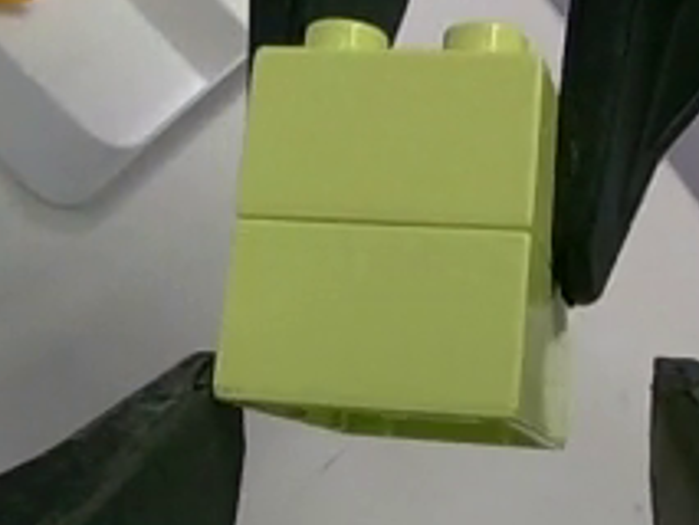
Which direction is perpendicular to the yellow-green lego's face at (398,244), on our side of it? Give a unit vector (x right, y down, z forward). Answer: [-0.28, -0.17, -0.94]
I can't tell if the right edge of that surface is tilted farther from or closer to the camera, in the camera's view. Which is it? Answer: Closer.
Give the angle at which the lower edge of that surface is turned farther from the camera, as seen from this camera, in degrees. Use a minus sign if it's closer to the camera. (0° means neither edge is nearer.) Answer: -11
